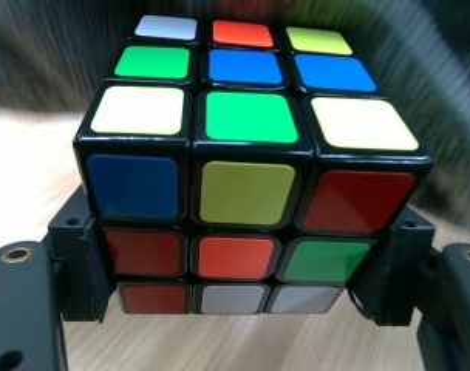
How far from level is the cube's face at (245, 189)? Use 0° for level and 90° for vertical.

87°

